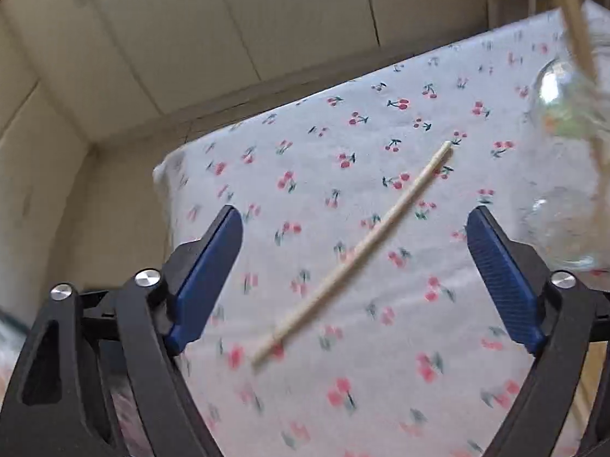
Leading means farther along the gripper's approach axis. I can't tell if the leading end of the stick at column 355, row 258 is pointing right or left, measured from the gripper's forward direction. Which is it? Right
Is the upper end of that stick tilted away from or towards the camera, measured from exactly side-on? Away
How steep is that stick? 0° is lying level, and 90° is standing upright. 1 degree
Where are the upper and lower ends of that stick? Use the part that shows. column 451, row 142 and column 250, row 364
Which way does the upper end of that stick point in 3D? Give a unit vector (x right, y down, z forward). [0.69, -0.70, 0.16]
